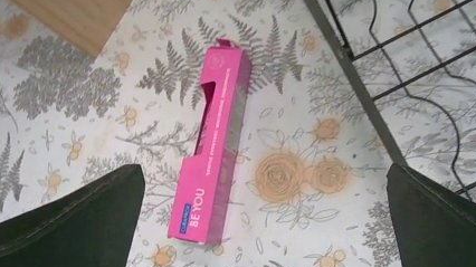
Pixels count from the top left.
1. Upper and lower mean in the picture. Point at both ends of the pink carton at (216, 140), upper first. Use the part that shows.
(235, 41) and (196, 242)
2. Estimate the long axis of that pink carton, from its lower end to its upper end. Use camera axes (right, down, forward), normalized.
(0.18, -0.97, 0.18)
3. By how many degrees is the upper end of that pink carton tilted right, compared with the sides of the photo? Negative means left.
11
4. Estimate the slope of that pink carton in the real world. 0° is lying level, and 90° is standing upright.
1 degree
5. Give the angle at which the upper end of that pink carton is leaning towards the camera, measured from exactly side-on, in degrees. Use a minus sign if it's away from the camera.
-9
